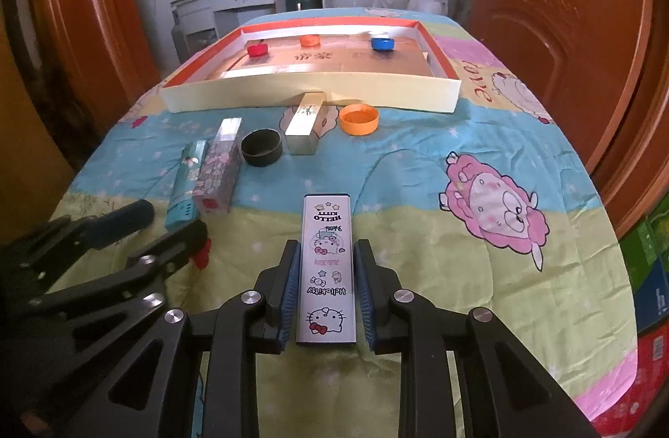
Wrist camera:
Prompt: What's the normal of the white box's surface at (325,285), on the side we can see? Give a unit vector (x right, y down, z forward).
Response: [-0.06, -0.49, -0.87]

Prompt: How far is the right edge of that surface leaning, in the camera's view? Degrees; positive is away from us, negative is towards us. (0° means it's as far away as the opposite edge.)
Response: -5

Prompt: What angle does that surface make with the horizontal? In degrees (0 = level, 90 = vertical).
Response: 4 degrees

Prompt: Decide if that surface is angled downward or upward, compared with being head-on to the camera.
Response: upward

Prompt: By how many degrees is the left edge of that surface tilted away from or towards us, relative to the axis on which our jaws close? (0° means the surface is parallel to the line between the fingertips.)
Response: away from us by 5 degrees

